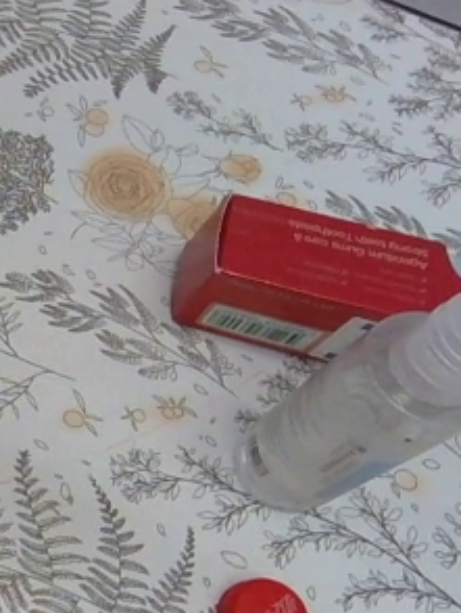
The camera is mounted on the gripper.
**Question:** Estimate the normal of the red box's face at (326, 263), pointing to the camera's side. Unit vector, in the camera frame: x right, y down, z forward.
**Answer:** [0.37, -0.47, -0.80]

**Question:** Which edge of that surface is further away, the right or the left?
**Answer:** right

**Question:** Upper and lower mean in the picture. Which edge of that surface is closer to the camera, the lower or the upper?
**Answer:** lower

